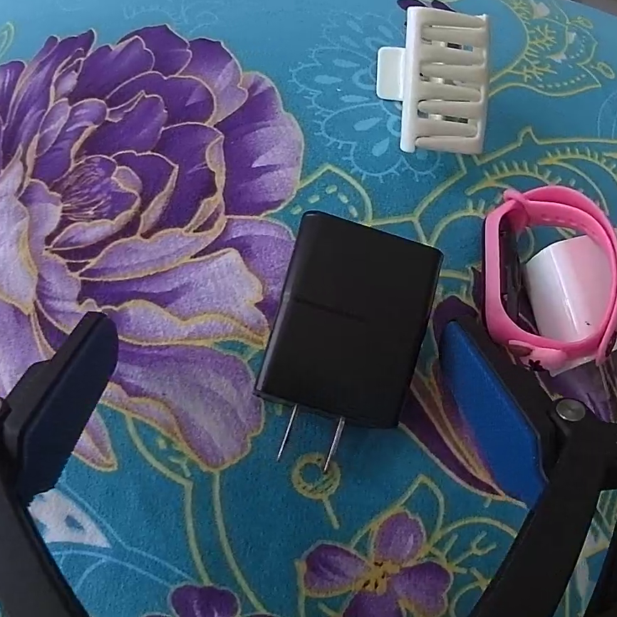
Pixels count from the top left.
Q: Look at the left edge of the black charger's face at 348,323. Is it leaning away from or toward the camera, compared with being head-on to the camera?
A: Toward
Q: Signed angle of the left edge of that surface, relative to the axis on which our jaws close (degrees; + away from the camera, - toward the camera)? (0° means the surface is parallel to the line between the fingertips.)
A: -1
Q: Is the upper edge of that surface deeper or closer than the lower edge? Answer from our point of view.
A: Deeper
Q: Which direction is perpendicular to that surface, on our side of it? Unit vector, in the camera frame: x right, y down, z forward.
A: [0.10, -0.19, -0.98]
